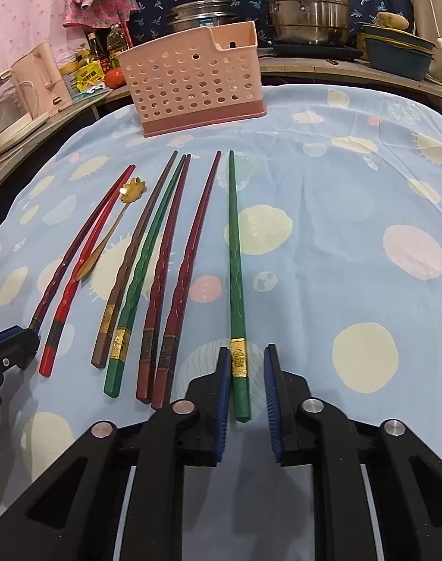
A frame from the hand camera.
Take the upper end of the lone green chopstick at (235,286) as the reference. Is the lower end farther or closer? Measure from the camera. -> Closer
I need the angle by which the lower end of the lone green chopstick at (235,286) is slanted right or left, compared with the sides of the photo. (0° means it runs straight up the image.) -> Right by 2 degrees
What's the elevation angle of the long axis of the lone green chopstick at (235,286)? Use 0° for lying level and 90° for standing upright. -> 1 degree
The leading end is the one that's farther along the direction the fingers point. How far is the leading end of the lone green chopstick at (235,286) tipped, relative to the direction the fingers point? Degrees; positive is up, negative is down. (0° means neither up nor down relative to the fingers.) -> 40
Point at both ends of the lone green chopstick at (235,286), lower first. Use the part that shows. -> (242,422) and (231,150)
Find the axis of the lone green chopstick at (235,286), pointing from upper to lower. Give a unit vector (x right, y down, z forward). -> (0.00, 0.80, -0.61)
